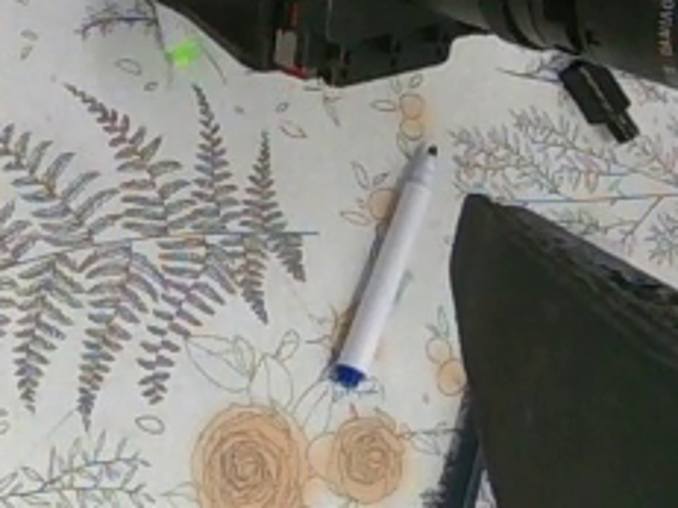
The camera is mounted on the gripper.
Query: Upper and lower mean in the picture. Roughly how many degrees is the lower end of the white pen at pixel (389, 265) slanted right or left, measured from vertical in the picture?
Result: 20° left
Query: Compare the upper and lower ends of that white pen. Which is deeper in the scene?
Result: the upper end
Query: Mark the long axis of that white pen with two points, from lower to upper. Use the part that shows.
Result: (345, 387) and (432, 145)
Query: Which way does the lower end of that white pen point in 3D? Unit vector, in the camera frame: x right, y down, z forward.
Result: [-0.34, 0.89, -0.30]
